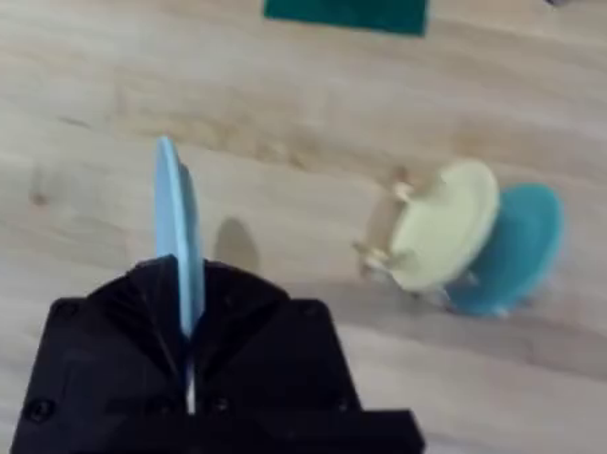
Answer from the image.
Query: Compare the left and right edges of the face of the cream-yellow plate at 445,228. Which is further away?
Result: Left.
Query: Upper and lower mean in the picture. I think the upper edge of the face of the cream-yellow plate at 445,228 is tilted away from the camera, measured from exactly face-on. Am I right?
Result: Yes.
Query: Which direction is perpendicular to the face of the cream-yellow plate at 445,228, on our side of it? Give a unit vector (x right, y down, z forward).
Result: (-0.87, -0.41, -0.29)
